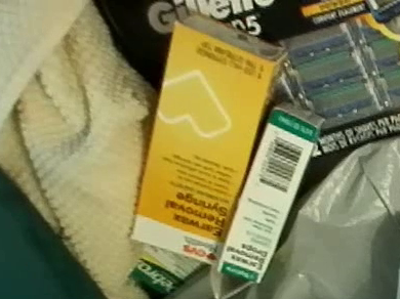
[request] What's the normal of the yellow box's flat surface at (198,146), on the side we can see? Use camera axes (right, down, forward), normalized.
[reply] [-0.24, 0.27, -0.93]
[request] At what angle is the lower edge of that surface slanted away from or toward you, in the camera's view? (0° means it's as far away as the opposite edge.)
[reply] Away from me by 16 deg.
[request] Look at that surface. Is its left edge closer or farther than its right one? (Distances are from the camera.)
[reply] Farther.
